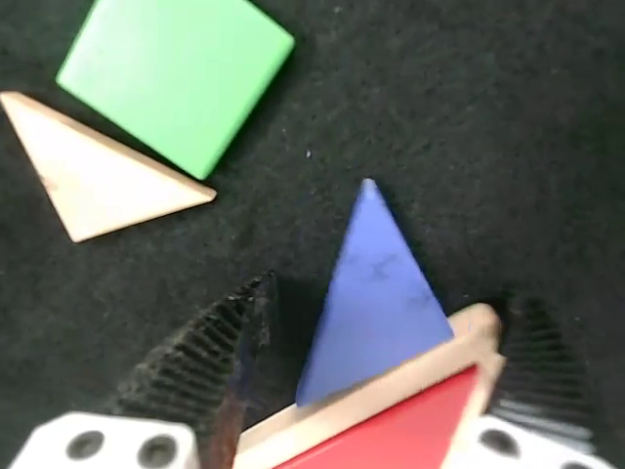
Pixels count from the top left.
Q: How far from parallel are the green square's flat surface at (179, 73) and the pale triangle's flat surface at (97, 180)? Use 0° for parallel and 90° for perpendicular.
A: 2 degrees
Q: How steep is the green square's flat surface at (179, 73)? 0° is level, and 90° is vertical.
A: 1 degree
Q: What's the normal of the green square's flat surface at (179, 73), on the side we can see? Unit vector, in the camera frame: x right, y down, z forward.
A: [0.02, 0.40, -0.92]
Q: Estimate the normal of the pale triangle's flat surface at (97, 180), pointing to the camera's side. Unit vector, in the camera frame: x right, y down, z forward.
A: [0.01, 0.38, -0.93]
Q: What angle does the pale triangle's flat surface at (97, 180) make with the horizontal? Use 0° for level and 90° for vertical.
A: 2 degrees
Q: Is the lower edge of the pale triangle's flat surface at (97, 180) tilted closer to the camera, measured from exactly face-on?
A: no
